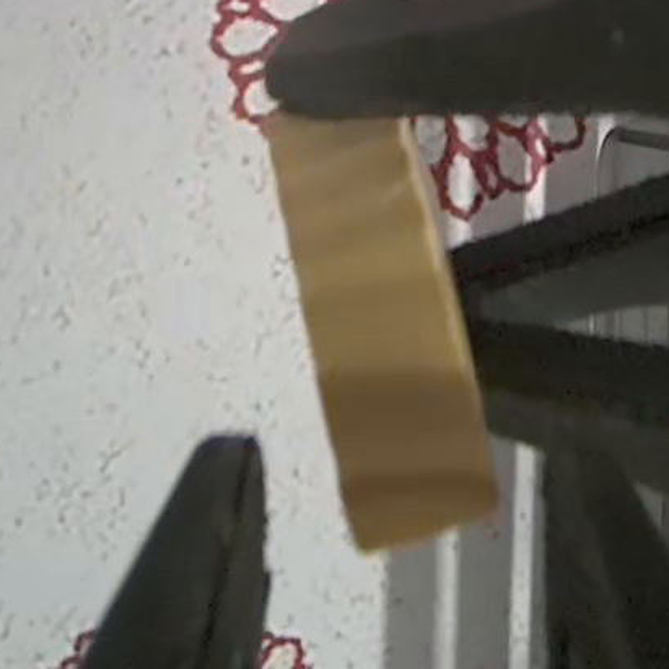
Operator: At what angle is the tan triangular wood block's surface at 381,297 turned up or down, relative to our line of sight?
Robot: 9 degrees up
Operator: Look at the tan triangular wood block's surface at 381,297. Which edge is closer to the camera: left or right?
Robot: right
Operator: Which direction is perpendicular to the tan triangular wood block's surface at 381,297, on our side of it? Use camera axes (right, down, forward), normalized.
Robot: x=-0.27, y=-0.12, z=-0.96
